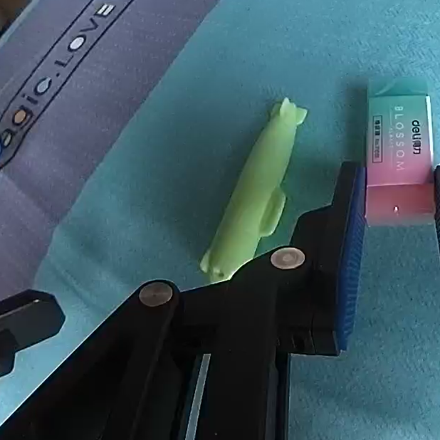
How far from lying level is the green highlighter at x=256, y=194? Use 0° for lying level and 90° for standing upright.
2°

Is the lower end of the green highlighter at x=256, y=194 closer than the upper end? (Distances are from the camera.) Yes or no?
yes

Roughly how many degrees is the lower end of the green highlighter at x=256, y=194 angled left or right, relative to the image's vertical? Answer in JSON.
{"direction": "left", "degrees": 22}

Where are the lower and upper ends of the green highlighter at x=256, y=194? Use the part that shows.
x=220, y=286 and x=295, y=102

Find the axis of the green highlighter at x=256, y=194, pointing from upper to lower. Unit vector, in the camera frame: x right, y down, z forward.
[-0.40, 0.90, -0.19]

